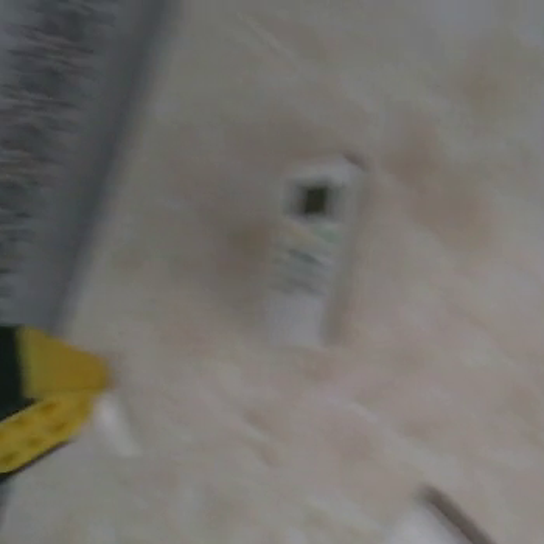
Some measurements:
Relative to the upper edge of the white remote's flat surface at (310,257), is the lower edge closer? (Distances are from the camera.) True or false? True
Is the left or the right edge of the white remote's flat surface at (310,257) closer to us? Right
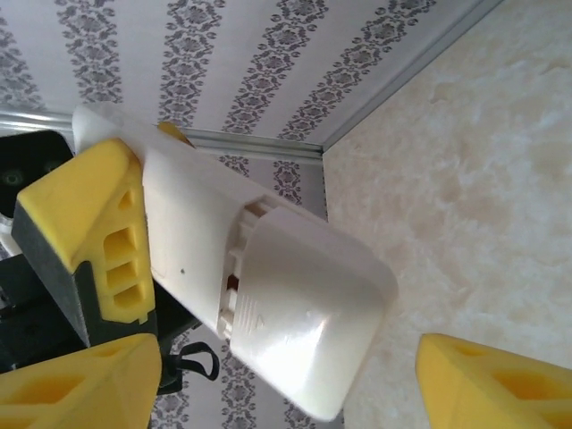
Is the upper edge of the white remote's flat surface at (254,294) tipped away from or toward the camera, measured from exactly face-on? Toward
